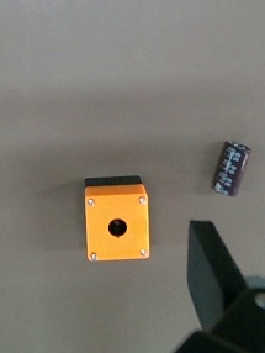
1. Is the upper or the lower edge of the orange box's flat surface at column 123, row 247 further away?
Lower
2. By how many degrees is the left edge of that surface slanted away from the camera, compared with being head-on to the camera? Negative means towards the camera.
-4
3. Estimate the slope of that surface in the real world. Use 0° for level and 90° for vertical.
2°
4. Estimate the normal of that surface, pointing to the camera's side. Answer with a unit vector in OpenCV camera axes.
x=0.08, y=0.31, z=-0.95
